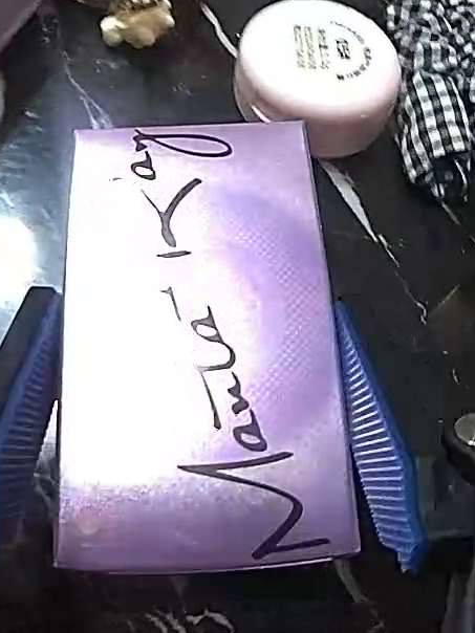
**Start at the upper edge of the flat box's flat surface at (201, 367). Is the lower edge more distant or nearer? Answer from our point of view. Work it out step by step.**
Normal (right, down, forward): x=0.08, y=-0.33, z=-0.94
Result: Nearer.

